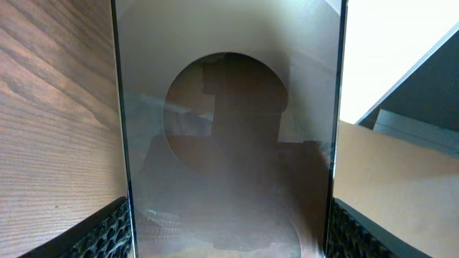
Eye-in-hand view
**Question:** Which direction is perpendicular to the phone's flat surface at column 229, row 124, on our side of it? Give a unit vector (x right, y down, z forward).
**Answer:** x=0.00, y=0.26, z=-0.97

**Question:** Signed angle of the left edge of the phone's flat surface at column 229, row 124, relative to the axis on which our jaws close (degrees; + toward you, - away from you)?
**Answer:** 1

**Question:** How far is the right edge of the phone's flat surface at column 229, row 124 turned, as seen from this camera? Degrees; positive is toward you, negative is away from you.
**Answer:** 0

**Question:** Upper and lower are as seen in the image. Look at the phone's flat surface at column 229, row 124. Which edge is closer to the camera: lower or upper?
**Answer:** the upper edge

